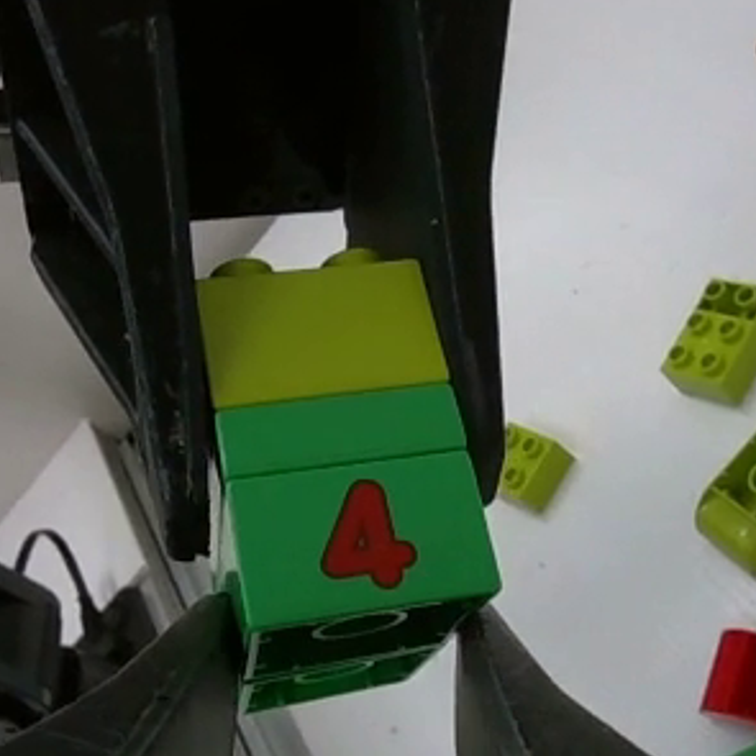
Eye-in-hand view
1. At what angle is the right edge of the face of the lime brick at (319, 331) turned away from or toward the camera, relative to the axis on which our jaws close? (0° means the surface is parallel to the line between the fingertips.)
away by 10°
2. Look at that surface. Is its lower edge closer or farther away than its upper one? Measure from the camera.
closer
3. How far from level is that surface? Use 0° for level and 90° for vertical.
49°
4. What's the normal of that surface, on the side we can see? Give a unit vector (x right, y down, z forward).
x=0.15, y=-0.48, z=-0.86
